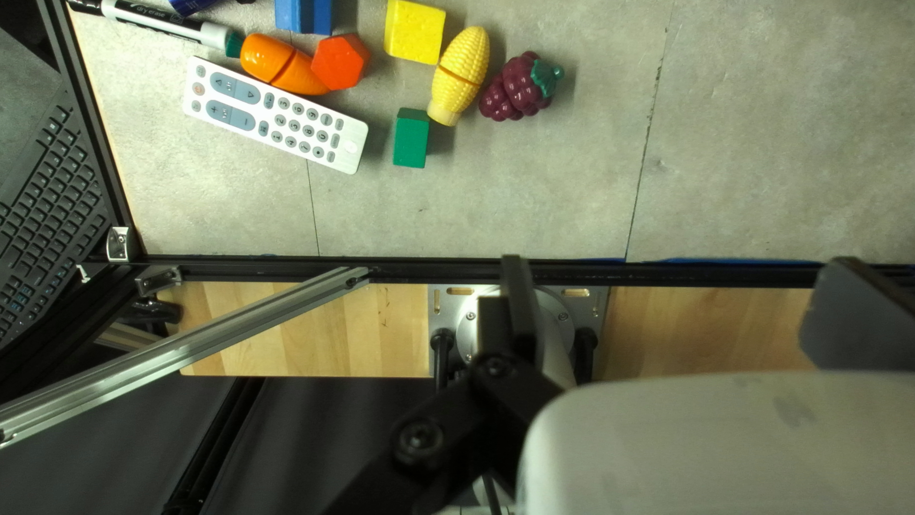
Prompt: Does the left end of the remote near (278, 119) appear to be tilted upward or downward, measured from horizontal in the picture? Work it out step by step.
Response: Ends: left (182, 80); right (362, 154)
Result: Up

